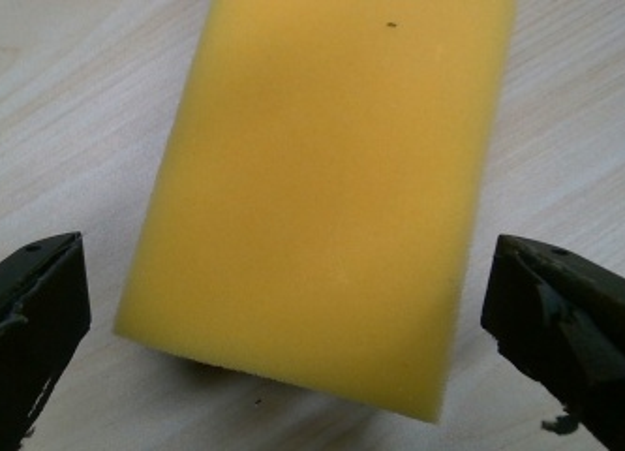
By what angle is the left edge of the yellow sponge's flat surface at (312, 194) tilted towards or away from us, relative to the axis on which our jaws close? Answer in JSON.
{"direction": "away", "degrees": 2}
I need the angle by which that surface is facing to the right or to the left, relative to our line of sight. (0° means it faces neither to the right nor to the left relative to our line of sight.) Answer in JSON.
{"direction": "right", "degrees": 7}
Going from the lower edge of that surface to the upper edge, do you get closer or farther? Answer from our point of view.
Farther
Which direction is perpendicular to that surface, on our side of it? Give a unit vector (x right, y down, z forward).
x=0.11, y=-0.14, z=-0.98
